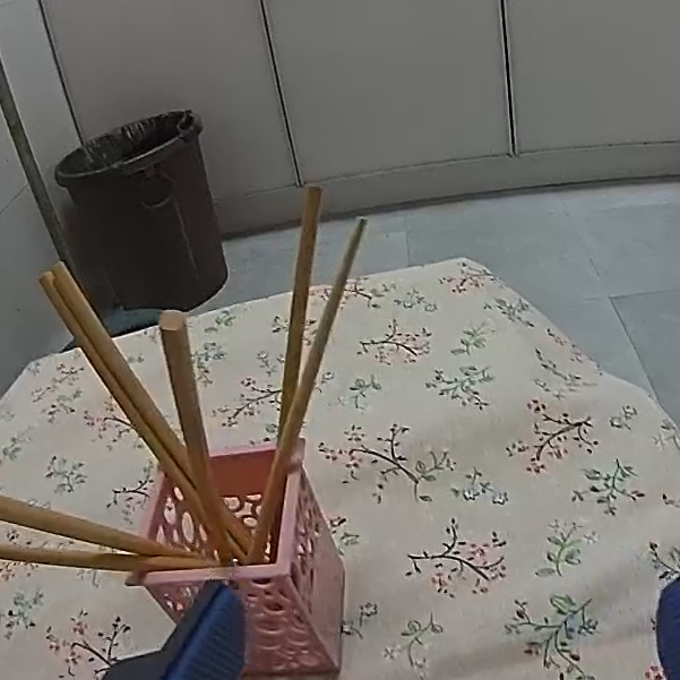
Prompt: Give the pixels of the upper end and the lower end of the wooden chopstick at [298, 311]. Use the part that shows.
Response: [316, 185] and [283, 438]

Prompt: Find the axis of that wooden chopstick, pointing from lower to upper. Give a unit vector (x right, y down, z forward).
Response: [0.13, -0.99, -0.09]

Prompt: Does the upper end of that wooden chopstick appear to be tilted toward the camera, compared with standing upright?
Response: no

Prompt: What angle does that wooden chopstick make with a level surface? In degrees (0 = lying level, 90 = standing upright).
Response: 54 deg

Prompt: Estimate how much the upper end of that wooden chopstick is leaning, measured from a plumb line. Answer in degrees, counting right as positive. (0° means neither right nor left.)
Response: 26

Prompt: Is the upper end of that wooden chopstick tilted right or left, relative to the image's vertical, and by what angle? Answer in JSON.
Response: {"direction": "right", "degrees": 7}

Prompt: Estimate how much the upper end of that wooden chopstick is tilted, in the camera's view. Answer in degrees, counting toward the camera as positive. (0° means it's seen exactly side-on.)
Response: 3

